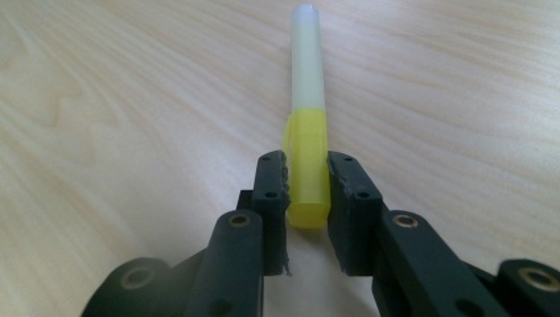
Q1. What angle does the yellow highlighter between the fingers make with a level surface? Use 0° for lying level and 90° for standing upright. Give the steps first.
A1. Ends: lower (308, 227); upper (306, 4)
Axis, upper to lower (right, down, forward): (-0.04, 0.88, -0.47)
Up: (-0.09, -0.53, -0.84)
Result: 4 degrees.

